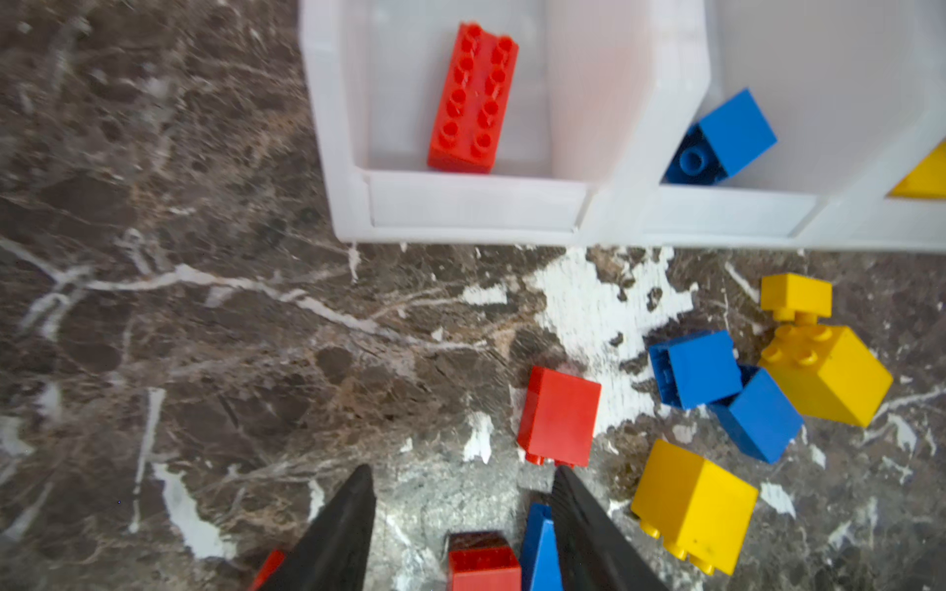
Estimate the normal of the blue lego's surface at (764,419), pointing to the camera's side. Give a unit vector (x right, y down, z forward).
x=0.18, y=-0.08, z=-0.98

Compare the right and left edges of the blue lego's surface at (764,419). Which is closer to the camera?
the left edge

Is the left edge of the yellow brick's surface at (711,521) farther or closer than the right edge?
closer

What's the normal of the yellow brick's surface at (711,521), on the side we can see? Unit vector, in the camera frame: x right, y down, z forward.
x=0.19, y=-0.10, z=-0.98

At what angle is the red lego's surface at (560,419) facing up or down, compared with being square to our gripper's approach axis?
up by 31°

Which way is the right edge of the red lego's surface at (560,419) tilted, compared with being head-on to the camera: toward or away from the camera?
away from the camera

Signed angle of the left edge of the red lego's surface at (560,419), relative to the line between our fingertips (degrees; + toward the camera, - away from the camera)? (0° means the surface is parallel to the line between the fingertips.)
9

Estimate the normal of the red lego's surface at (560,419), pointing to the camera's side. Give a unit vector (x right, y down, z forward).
x=0.20, y=-0.08, z=-0.98

